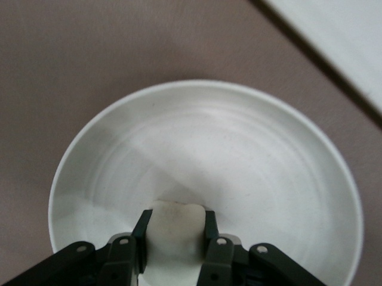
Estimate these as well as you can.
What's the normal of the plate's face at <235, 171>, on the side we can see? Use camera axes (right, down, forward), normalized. x=-0.10, y=0.25, z=-0.96
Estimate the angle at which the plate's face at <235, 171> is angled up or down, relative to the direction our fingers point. Down by 10 degrees
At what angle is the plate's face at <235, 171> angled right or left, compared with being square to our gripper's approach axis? Left by 5 degrees
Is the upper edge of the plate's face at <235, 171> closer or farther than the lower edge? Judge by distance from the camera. Closer
